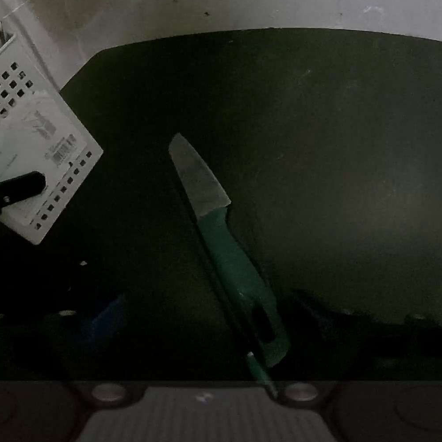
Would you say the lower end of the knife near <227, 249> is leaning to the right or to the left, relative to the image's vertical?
right
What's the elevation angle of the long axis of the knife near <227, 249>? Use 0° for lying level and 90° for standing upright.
0°
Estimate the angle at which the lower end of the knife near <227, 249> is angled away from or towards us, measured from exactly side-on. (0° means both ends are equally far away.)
towards by 36°
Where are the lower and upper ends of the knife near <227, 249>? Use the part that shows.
<277, 364> and <175, 134>
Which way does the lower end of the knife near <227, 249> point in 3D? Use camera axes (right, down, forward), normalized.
[0.34, 0.74, -0.58]
